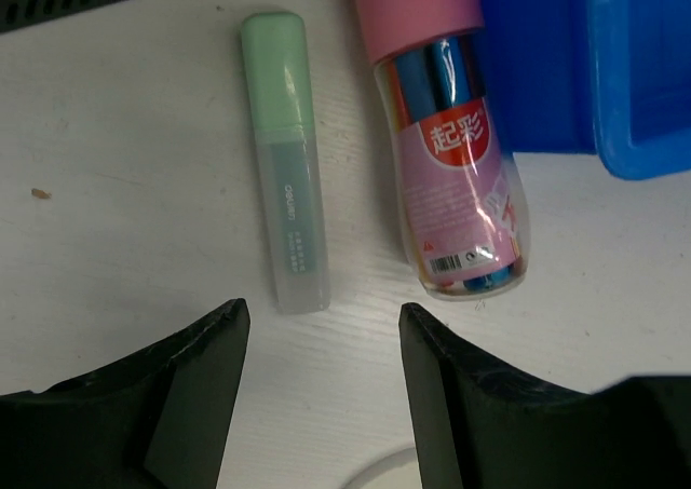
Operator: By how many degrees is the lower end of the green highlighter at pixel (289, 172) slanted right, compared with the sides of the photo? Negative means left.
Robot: 7
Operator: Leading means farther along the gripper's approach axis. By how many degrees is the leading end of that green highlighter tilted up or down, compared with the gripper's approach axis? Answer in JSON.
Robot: {"direction": "up", "degrees": 57}
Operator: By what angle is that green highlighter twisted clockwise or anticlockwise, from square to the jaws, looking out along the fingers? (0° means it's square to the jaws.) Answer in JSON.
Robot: {"direction": "anticlockwise", "degrees": 6}
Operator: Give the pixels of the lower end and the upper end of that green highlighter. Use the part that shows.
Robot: (307, 312) and (269, 12)
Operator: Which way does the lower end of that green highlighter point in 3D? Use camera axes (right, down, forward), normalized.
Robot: (0.09, 0.96, 0.27)
